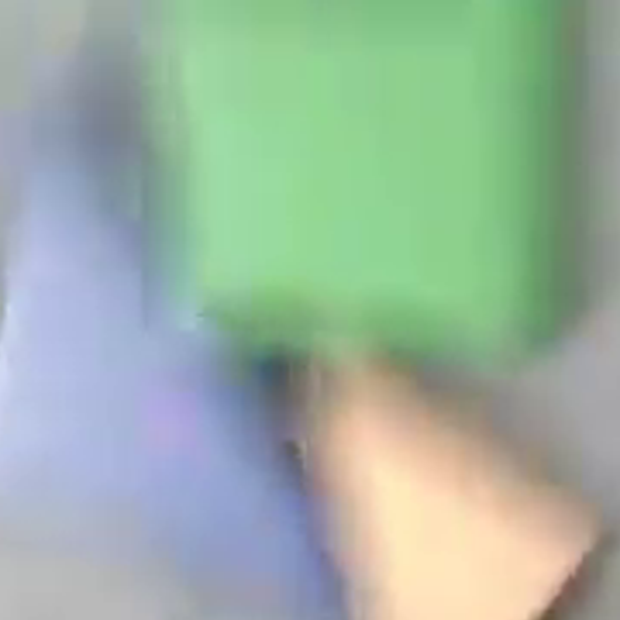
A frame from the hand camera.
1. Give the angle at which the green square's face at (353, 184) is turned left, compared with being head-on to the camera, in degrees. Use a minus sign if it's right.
22
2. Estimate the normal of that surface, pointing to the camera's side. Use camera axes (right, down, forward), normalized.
[-0.39, 0.18, -0.90]
